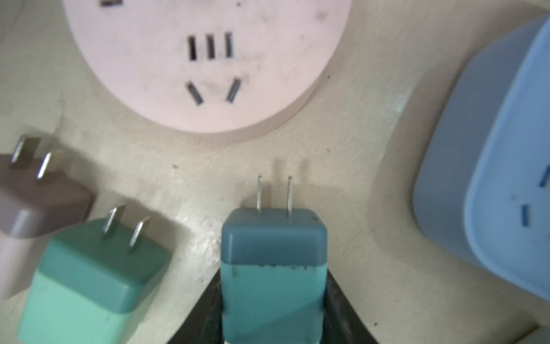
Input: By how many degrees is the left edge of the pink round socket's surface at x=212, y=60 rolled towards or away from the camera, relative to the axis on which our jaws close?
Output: Away by 2 deg.
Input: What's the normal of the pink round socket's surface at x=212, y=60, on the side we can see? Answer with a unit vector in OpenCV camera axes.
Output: (0.00, 0.08, -1.00)
